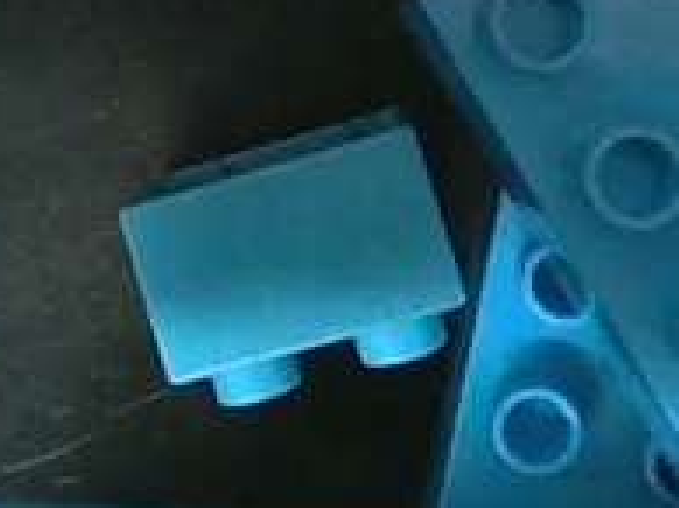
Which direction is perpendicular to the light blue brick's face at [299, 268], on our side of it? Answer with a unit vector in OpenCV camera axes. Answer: x=-0.02, y=0.13, z=-0.99
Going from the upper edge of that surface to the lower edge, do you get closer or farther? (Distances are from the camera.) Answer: Farther.
